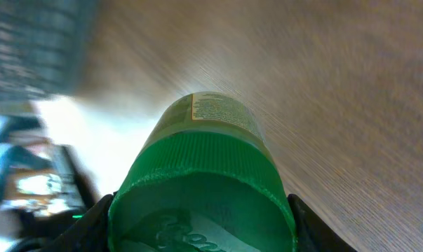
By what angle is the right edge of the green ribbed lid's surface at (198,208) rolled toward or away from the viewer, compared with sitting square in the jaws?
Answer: toward the viewer by 1°
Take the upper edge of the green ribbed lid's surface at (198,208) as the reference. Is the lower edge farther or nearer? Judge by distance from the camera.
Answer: farther
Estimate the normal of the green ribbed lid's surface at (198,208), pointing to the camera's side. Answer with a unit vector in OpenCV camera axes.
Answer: [0.03, 0.36, -0.93]
